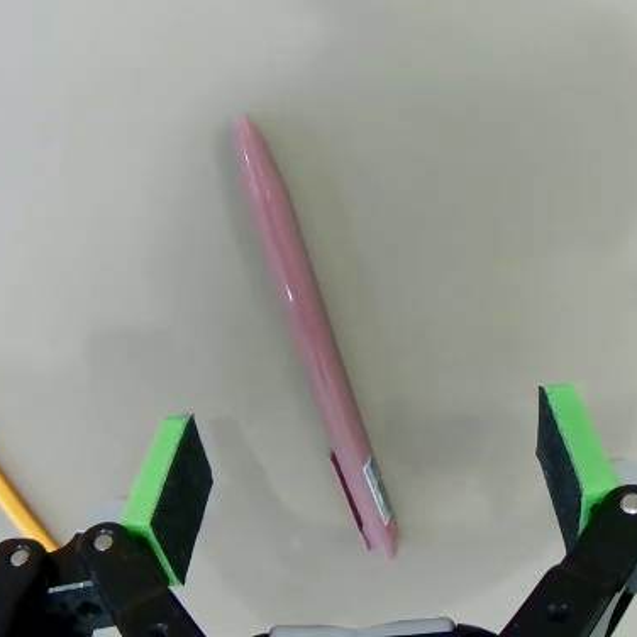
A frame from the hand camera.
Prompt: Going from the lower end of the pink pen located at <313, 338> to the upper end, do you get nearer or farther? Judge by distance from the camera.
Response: Nearer

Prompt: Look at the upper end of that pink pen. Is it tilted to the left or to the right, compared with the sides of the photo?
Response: Left

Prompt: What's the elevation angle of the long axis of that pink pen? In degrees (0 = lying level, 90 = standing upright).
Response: 1 deg

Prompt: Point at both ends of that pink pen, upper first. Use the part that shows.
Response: <245, 117> and <389, 556>

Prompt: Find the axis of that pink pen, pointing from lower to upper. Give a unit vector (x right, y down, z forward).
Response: [-0.27, -0.85, -0.45]

